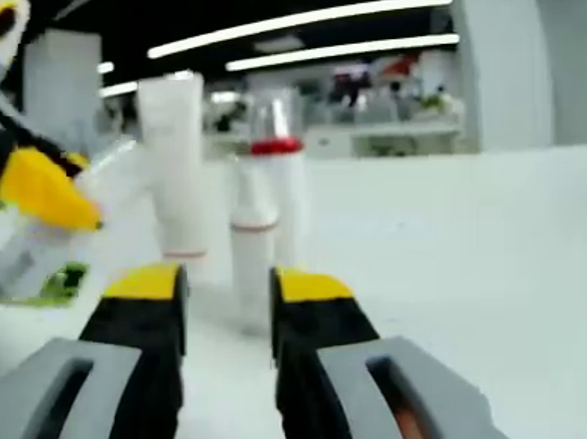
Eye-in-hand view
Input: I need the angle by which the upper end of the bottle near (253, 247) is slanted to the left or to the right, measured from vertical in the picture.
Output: To the left by 1 degree
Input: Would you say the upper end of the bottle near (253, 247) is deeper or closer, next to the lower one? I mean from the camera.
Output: Closer
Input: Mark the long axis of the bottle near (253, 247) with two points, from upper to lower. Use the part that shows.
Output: (250, 160) and (253, 334)
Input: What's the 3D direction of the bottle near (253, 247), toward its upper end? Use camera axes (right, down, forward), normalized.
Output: (-0.02, -0.98, -0.20)
